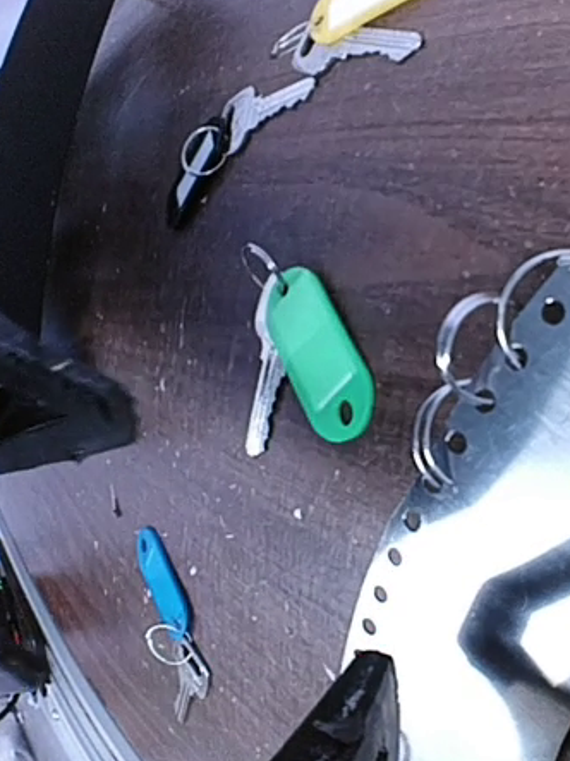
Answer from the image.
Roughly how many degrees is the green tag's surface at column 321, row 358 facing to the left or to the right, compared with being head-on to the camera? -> To the left by 46°.
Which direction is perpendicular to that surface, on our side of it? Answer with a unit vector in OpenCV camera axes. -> x=-0.76, y=0.00, z=-0.65
